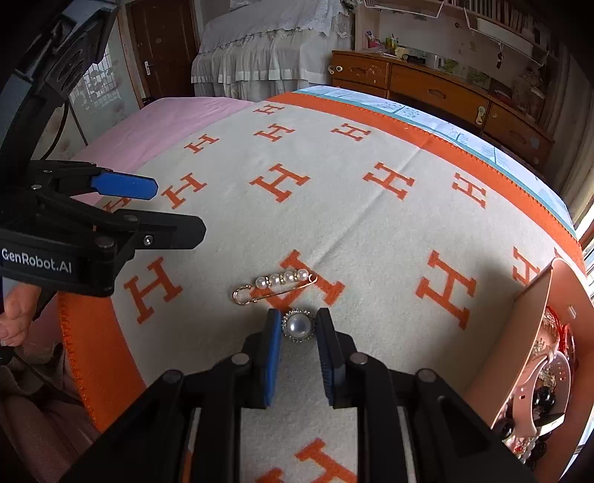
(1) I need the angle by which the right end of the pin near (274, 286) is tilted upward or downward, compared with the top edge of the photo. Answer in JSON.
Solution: {"direction": "up", "degrees": 16}
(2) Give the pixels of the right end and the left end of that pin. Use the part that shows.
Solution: (316, 273) and (232, 298)
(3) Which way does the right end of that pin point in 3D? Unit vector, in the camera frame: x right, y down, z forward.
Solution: [0.96, -0.28, 0.06]
